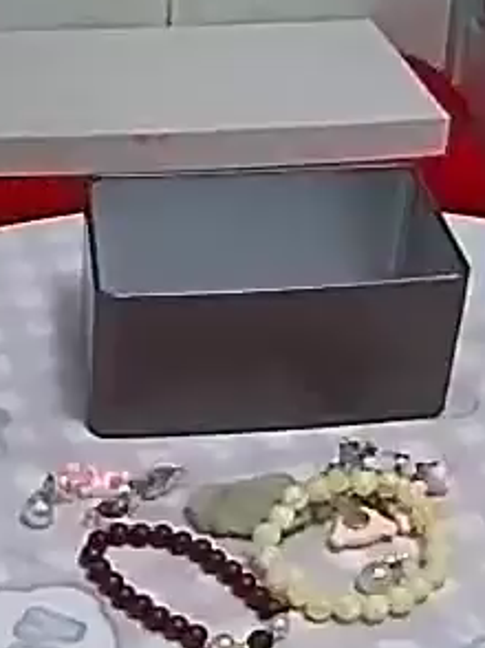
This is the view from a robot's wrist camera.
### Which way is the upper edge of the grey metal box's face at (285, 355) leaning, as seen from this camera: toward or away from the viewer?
toward

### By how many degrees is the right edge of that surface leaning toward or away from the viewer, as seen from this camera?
13 degrees away

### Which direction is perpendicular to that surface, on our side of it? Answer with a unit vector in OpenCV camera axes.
(0.15, 0.56, -0.82)

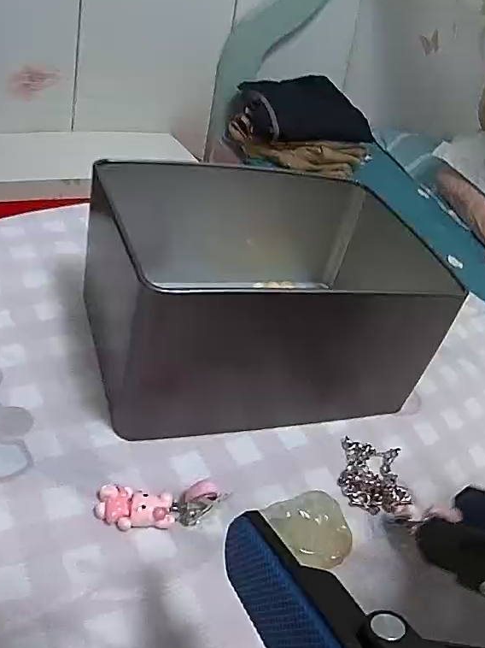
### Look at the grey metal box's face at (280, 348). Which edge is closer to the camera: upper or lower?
upper

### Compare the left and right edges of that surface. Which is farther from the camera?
right

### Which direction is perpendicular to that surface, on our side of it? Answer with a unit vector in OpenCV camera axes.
(0.35, 0.65, -0.67)

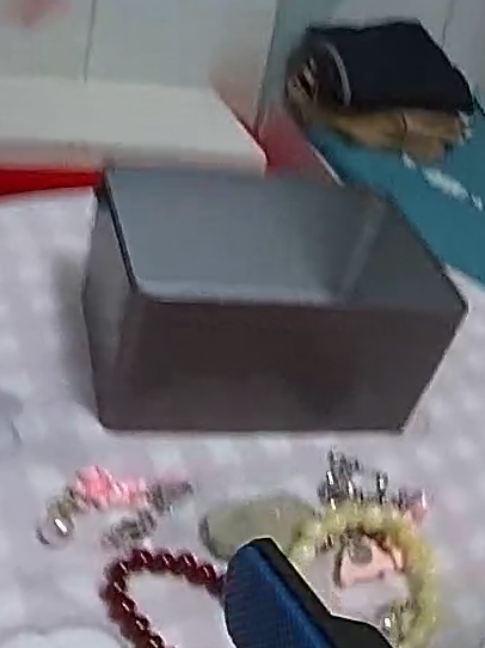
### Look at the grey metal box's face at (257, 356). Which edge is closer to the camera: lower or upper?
upper

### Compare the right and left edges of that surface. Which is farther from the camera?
right

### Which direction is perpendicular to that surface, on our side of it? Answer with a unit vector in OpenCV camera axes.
(0.25, 0.65, -0.72)

